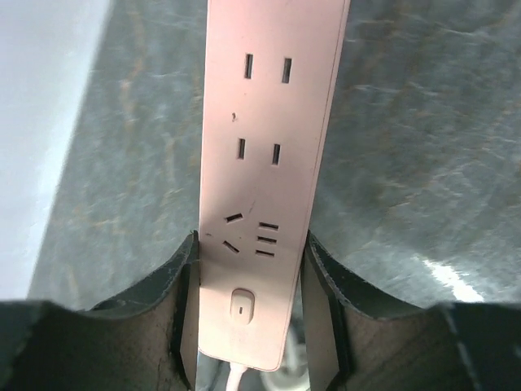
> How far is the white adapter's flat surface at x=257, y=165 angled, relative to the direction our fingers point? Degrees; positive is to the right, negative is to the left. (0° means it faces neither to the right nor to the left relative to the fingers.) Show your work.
Normal (right, down, forward): [-0.16, 0.38, -0.91]
Fingers: [-0.01, -0.76, 0.65]
Result: -11
